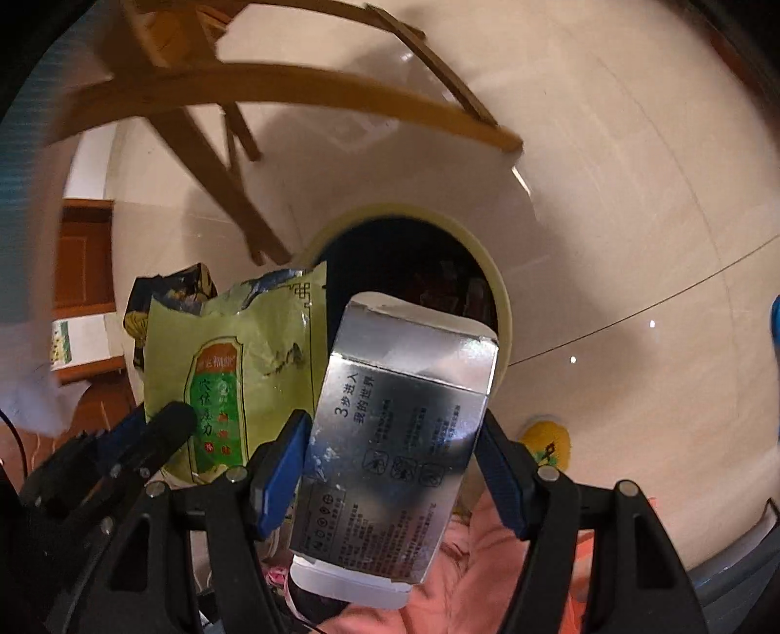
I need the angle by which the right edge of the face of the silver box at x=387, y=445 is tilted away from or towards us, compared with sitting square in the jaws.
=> towards by 3°
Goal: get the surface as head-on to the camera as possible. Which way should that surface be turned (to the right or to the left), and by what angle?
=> turn it right by 3°
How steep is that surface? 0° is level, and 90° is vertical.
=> 27°
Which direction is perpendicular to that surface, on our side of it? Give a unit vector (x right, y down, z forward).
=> (-0.05, -0.24, -0.97)
